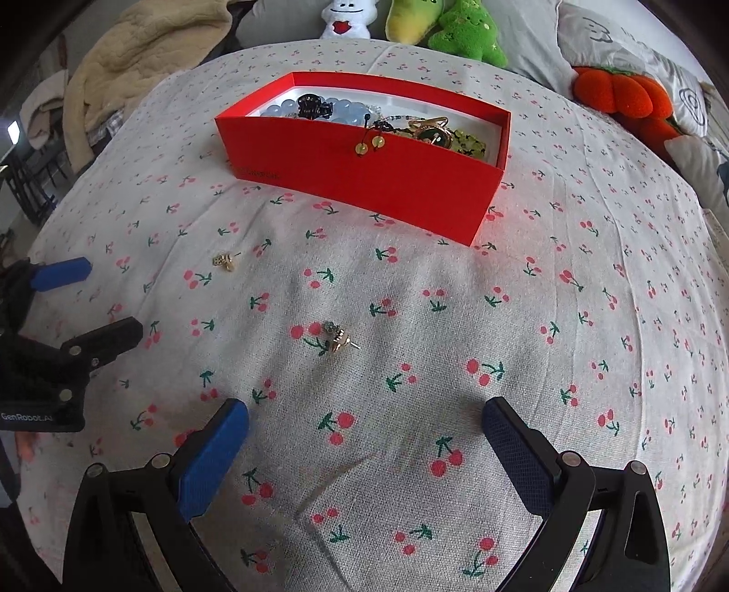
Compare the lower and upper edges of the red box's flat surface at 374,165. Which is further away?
The lower edge.
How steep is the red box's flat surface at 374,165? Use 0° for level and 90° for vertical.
87 degrees.
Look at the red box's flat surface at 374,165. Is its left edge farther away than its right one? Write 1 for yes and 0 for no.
1
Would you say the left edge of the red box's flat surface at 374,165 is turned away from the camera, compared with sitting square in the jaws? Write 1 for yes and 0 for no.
1
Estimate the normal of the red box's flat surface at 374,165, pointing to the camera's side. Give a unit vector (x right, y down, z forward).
[-0.41, 0.79, -0.45]
